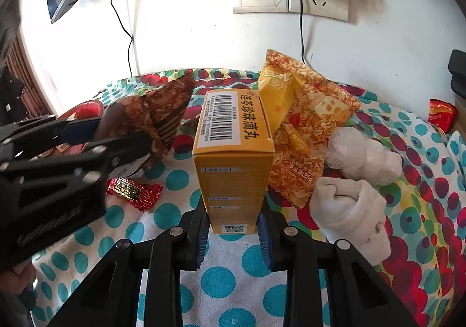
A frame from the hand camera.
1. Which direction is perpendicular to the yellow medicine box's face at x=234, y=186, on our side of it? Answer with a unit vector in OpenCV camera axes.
x=0.00, y=0.75, z=-0.66
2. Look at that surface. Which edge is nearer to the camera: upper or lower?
the upper edge
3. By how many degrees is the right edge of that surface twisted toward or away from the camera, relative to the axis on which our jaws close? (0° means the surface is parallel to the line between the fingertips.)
0 degrees
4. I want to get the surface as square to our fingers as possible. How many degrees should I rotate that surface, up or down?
turn it 30 degrees up
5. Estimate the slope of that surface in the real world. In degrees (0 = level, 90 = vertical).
87 degrees
